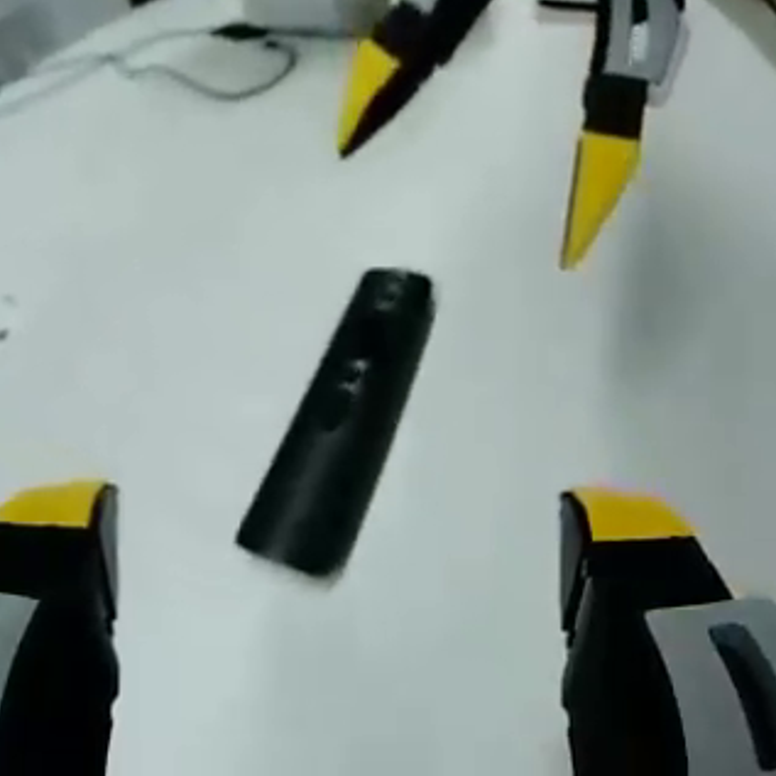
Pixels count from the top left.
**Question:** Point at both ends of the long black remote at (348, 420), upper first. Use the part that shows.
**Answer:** (403, 269) and (289, 567)

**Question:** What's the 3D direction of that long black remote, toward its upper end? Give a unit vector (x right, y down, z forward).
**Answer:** [0.27, -0.82, 0.50]

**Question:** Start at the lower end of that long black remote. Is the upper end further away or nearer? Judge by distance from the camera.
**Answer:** further away

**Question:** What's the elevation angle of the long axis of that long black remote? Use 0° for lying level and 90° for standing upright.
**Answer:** 1 deg

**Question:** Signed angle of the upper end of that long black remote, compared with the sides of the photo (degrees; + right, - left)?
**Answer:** 21

